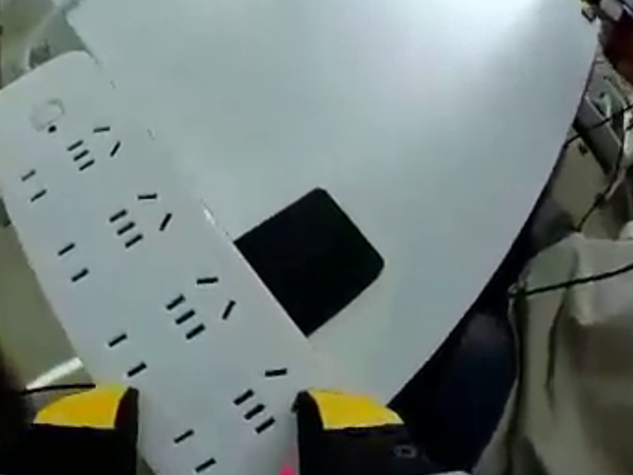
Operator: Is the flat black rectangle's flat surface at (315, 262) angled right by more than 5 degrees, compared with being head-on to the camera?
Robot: Yep.
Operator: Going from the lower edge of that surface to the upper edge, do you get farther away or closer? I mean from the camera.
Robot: Farther away.
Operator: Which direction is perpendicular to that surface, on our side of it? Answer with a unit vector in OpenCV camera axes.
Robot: (0.32, -0.41, -0.85)
